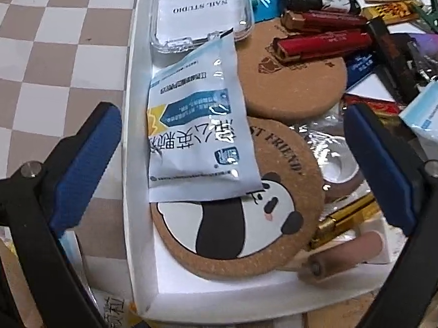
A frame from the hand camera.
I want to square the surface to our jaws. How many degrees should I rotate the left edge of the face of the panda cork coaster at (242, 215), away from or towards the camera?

Turn it towards the camera by 13 degrees.

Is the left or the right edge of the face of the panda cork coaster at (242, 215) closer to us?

Right.

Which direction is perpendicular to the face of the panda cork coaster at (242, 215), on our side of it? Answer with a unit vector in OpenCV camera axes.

[-0.25, -0.28, -0.93]

